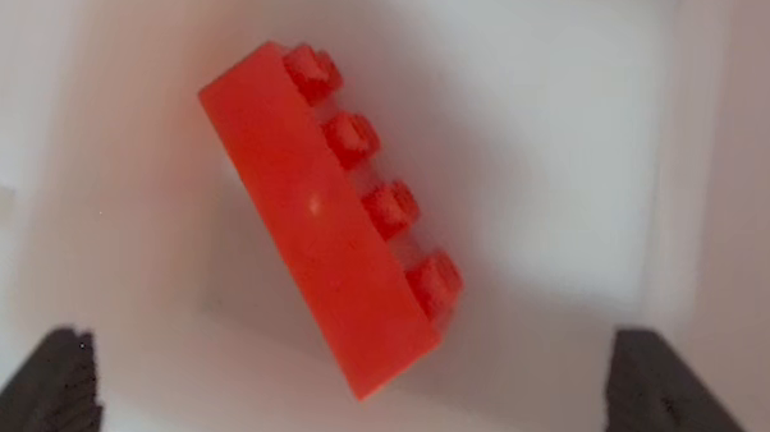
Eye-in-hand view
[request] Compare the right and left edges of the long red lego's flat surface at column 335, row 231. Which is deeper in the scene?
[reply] Left
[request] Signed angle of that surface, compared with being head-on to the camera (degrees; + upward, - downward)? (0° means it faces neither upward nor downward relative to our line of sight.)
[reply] -8
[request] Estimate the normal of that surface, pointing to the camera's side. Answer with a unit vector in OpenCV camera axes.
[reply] (-0.21, 0.12, -0.97)
